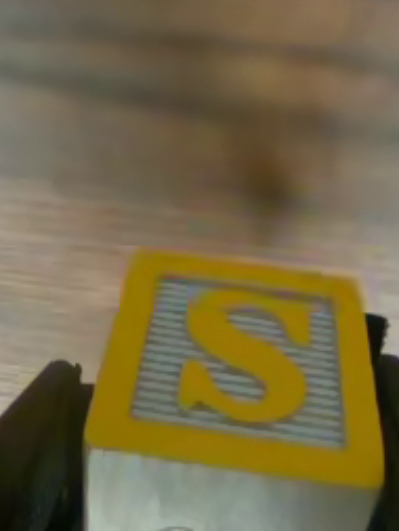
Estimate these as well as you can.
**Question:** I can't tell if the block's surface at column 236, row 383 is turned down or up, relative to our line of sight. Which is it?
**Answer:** Up.

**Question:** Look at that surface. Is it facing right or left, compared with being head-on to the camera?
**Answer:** Right.

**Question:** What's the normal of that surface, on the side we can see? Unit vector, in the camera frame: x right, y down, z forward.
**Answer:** x=0.08, y=-0.70, z=-0.71

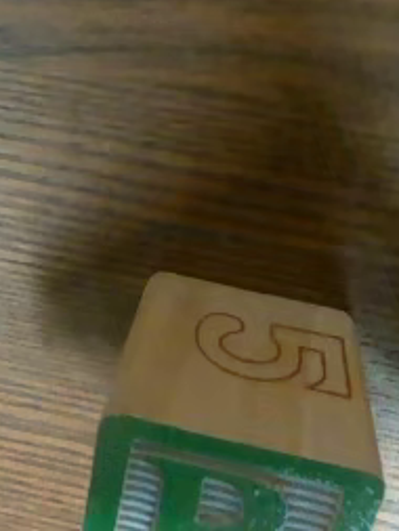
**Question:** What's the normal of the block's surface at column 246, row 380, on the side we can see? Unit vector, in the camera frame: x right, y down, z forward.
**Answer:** x=0.19, y=-0.85, z=-0.50

